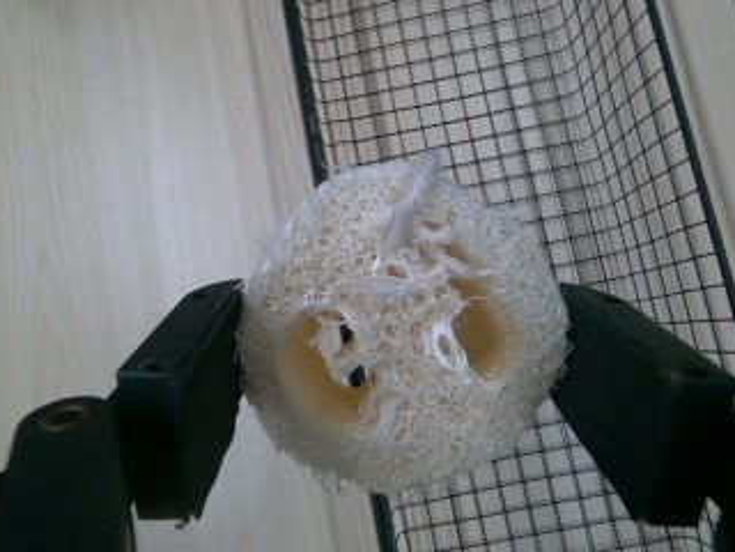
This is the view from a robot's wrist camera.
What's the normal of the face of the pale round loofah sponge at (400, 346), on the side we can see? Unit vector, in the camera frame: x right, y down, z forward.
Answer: x=0.02, y=0.08, z=-1.00
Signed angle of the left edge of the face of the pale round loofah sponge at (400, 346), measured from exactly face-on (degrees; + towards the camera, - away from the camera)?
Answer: 5
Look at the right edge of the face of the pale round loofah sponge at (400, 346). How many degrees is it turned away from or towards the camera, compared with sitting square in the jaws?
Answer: 1 deg towards
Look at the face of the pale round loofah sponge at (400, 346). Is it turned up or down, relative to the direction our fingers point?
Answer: up
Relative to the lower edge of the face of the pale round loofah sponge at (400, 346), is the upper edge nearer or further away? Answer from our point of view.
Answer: nearer
